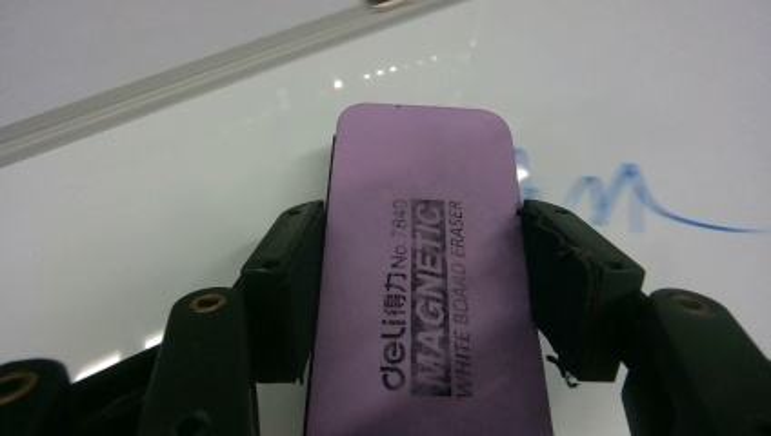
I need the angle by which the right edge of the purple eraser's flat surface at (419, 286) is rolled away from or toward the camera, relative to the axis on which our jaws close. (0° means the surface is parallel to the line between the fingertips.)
away by 3°
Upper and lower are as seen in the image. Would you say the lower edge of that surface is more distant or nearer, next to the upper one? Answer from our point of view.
nearer
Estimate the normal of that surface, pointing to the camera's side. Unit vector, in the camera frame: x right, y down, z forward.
[0.05, -0.43, -0.90]
